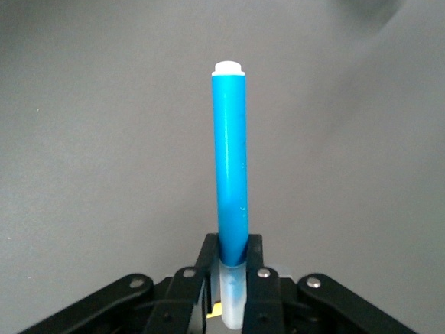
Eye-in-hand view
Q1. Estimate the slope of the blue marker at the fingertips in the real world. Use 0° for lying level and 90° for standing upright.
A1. 2 degrees

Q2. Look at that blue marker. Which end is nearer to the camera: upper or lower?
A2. Upper

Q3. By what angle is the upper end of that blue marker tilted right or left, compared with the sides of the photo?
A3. 1 degree left

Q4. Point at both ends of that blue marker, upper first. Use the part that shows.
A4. column 230, row 61 and column 233, row 329

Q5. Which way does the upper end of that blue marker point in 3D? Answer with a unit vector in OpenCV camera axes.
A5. x=-0.02, y=-0.96, z=-0.27

